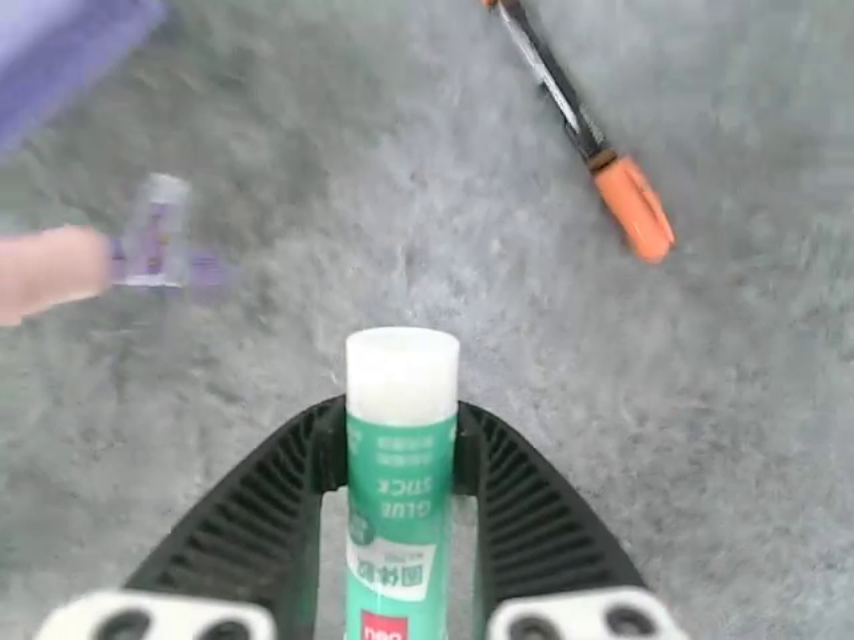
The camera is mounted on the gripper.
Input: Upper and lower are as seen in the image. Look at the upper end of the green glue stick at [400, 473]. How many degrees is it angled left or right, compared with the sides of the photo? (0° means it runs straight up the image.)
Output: 0°
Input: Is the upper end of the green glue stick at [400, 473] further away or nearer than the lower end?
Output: nearer
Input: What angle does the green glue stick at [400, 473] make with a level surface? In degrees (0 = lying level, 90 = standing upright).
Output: 2°
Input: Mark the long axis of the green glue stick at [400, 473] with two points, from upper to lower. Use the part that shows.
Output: [401, 327] and [398, 639]
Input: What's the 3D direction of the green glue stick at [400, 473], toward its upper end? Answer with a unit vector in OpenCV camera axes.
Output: [0.01, -0.99, -0.13]
